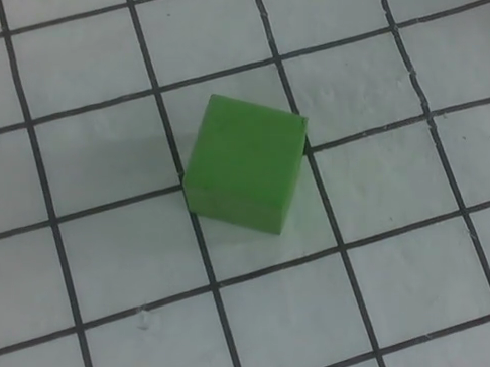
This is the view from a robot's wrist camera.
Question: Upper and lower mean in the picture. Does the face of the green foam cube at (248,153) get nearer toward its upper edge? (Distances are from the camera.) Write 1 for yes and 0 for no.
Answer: 0

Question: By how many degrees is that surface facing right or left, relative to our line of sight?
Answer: 0°

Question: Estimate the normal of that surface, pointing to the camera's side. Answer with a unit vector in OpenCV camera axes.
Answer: [0.00, -0.31, -0.95]

